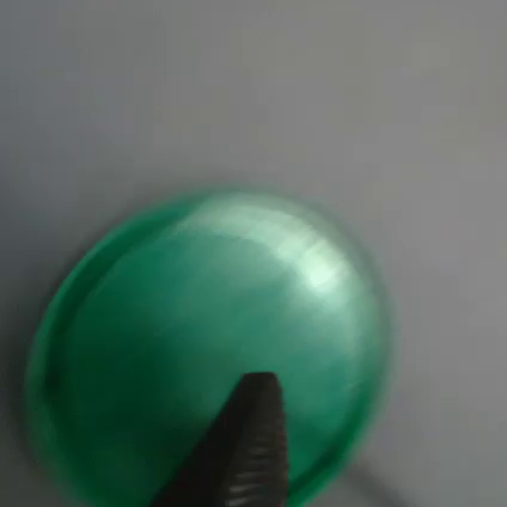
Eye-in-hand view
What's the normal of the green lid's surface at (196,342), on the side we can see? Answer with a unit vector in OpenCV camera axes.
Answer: [0.20, 0.14, -0.97]
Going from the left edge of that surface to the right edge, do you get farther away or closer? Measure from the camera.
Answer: Farther away
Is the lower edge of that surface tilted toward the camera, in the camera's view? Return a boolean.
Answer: False
